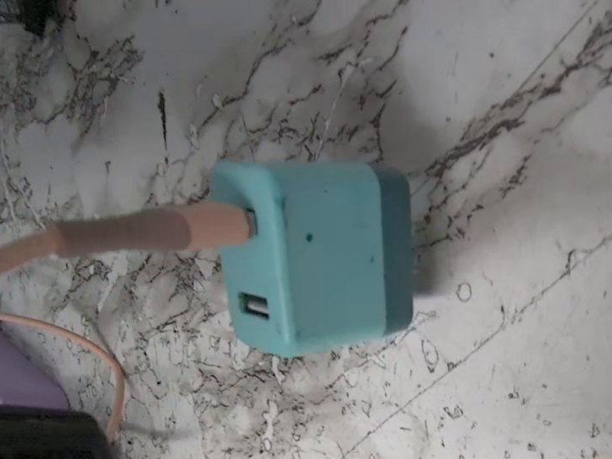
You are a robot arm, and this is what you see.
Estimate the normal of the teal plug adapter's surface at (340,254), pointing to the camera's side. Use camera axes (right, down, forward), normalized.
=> x=0.40, y=0.02, z=-0.92
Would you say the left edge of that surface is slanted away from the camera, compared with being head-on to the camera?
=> No.
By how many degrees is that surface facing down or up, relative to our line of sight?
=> 3° down.
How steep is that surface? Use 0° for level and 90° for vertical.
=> 73°.
